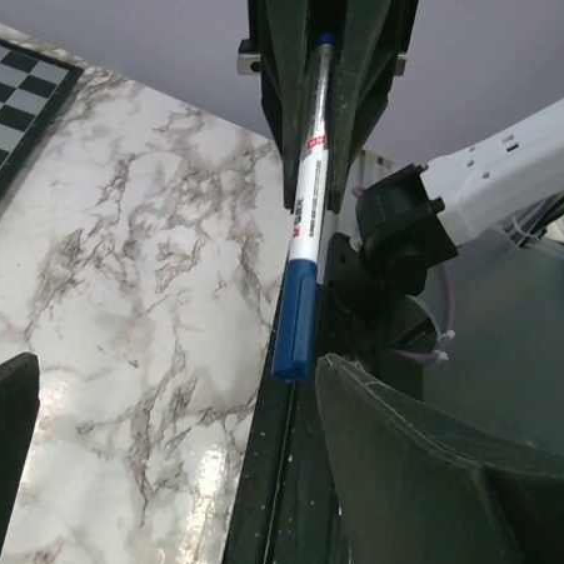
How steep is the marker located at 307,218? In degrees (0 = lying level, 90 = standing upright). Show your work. Ends: lower 290,381; upper 326,34
Axis, upper to lower (right, down, forward): [-0.11, 0.94, -0.31]
Up: [0.40, -0.62, -0.68]
Result: 24 degrees.
